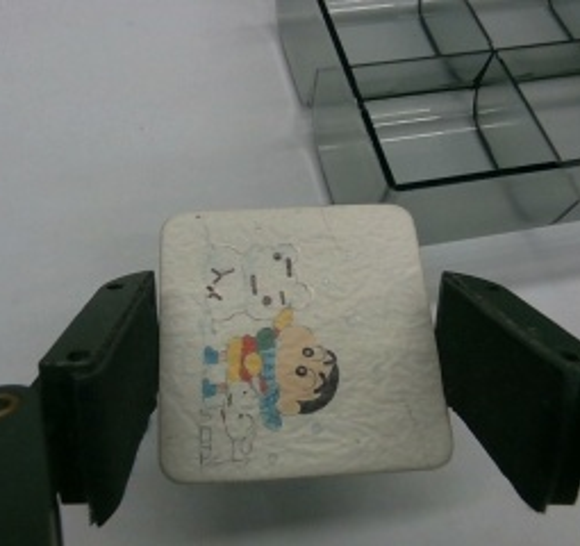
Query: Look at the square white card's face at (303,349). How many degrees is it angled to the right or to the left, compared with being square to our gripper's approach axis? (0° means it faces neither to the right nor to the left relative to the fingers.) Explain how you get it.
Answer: Normal (right, down, forward): x=0.07, y=-0.30, z=-0.95
Fingers: x=-0.06, y=-0.32, z=0.95
Result: 1 degree right.
